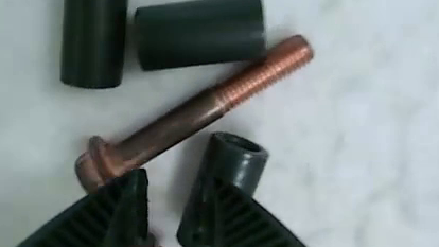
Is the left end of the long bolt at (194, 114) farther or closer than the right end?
Farther.

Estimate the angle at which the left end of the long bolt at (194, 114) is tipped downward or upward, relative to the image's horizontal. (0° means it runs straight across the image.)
Down by 30°.

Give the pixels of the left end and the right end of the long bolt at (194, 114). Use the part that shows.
(79, 181) and (311, 46)

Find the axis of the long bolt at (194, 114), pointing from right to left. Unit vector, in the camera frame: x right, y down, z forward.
x=-0.86, y=0.50, z=0.09

